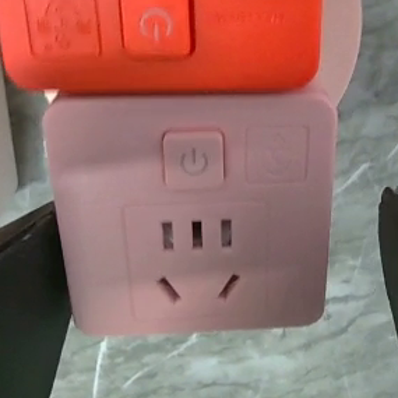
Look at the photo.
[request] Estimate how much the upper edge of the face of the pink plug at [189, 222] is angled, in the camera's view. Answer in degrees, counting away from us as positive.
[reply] -30
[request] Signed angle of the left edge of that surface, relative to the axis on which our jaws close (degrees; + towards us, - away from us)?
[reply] 2
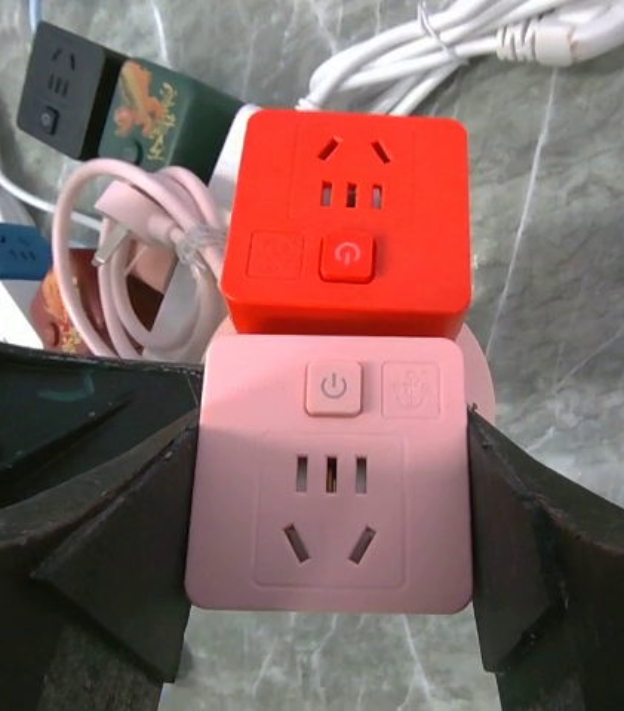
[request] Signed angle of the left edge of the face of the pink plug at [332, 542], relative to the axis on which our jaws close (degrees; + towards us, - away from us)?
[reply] 1
